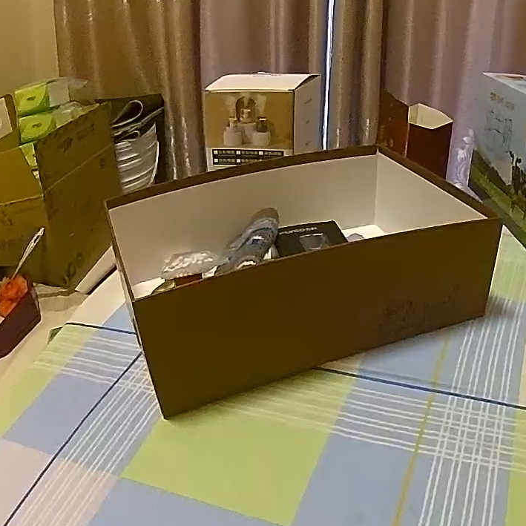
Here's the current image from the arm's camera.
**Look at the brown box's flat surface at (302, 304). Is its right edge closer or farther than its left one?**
Farther

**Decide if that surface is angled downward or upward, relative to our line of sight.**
Downward

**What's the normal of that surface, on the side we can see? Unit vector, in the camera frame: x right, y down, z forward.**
(0.34, 0.43, -0.84)

